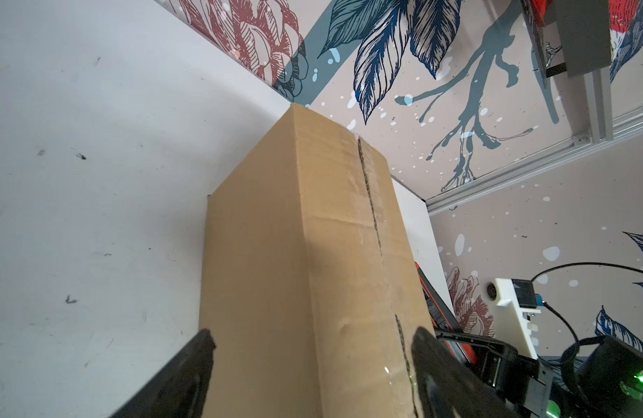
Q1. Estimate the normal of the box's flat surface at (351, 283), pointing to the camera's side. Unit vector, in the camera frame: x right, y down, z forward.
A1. (0.63, -0.37, -0.68)

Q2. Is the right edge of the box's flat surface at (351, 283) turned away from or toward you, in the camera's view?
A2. Away from me

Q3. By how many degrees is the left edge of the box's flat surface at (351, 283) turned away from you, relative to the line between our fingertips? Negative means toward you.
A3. -36

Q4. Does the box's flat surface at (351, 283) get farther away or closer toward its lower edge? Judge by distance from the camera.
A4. Closer

